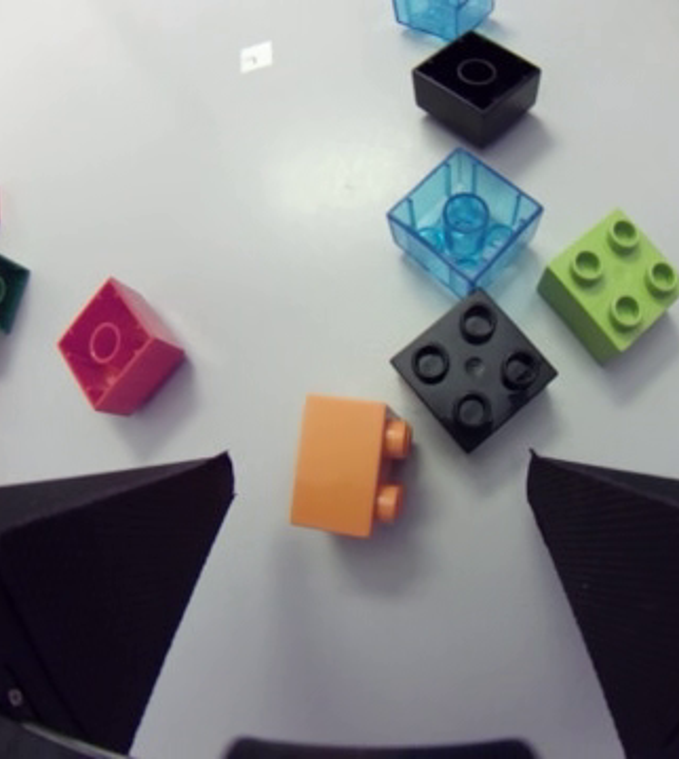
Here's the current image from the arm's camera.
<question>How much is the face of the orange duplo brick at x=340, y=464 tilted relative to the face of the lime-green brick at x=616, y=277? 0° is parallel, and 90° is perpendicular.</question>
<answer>2°</answer>
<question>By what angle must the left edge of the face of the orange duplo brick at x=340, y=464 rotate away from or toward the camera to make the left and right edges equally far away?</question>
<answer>turn it 12° toward the camera</answer>
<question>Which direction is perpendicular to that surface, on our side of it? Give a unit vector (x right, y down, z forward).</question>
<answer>[-0.21, -0.16, -0.97]</answer>
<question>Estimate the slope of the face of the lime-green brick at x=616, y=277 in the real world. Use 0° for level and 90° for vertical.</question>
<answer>1°</answer>
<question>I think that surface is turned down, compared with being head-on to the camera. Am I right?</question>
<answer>no</answer>
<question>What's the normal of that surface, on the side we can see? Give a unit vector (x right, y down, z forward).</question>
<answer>[-0.24, -0.16, -0.96]</answer>
